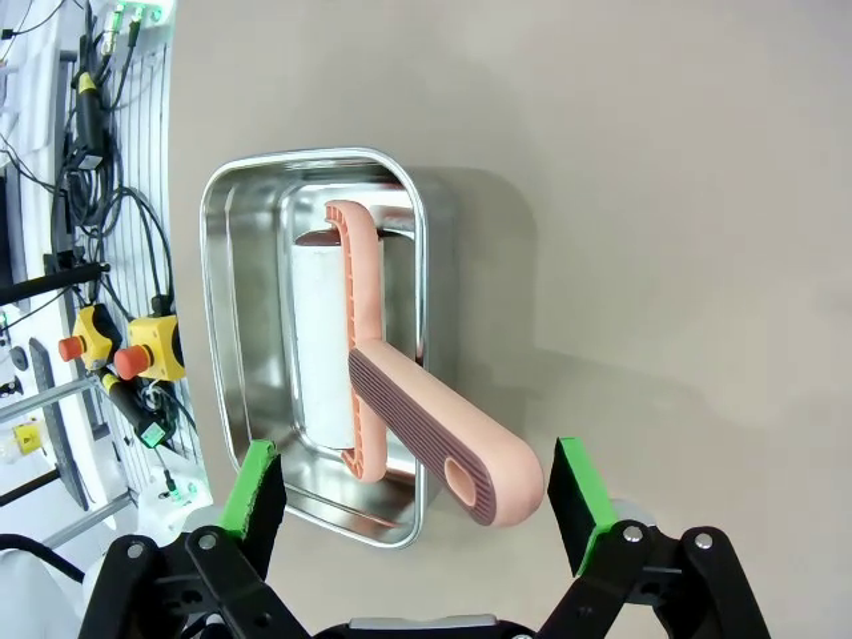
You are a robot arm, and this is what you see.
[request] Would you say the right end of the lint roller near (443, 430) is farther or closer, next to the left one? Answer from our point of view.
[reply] closer
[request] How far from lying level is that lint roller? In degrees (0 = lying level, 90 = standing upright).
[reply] 36 degrees
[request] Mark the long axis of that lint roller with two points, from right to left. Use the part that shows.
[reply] (531, 513) and (356, 345)
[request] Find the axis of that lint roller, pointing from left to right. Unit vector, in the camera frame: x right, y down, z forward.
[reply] x=0.46, y=0.29, z=-0.84
